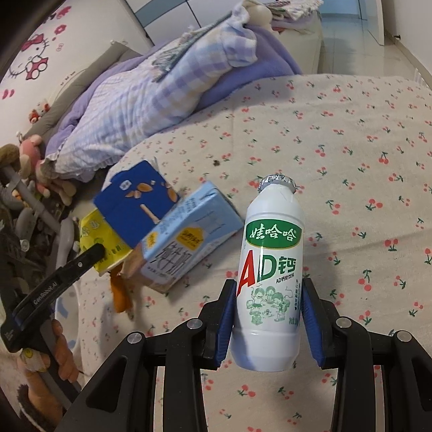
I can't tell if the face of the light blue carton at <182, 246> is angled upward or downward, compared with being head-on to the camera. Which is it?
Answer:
down
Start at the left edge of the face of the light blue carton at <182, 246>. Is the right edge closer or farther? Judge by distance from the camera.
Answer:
farther
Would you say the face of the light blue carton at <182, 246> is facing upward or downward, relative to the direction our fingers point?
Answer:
down
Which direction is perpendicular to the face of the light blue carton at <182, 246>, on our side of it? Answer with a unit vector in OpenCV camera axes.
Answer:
(0.35, 0.52, -0.78)
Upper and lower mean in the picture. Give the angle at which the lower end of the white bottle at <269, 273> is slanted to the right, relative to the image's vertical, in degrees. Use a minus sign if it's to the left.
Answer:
-5
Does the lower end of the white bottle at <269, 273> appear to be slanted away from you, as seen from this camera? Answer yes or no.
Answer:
no
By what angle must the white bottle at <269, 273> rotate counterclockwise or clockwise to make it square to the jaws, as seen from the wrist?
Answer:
turn it CCW by 6°
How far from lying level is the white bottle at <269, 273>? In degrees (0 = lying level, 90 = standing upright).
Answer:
0°
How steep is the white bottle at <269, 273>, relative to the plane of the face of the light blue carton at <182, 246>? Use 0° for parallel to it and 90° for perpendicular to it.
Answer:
45°
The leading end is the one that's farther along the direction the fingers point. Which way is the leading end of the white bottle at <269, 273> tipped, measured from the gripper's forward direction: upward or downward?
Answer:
up
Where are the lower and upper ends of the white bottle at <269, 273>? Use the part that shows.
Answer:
<260, 371> and <278, 174>
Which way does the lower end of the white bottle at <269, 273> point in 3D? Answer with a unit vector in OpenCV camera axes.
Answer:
(-0.19, 0.90, -0.39)
